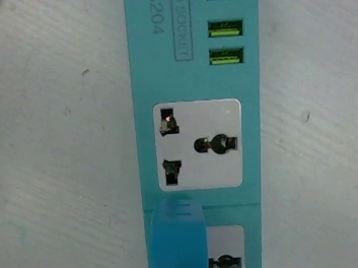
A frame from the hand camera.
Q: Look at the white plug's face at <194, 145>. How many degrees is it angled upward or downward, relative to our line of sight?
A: down by 2 deg
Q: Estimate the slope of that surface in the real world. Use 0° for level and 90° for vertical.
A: 2 deg
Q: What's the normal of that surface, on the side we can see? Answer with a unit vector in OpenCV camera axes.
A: [-0.03, 0.01, -1.00]
